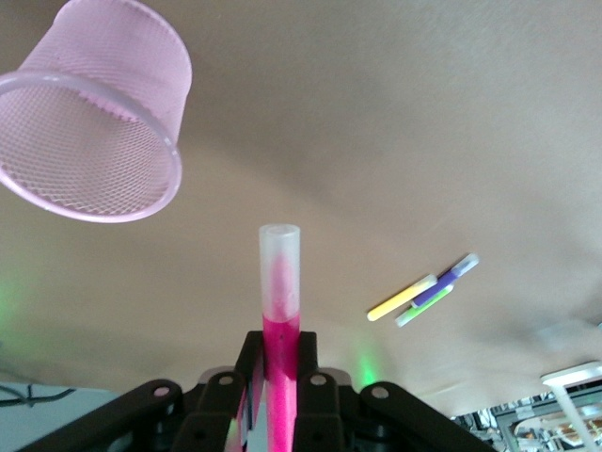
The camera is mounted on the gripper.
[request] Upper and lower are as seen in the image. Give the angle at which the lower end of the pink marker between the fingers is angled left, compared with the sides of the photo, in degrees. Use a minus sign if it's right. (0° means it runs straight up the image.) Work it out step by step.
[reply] Ends: lower (283,451); upper (279,224)
Result: -1
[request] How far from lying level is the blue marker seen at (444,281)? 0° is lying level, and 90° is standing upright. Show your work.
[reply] Ends: right (477,255); left (413,307)
Axis, left to right (right, down, forward): [0.43, -0.65, -0.63]
Up: [0.10, 0.78, -0.62]
Result: 4°
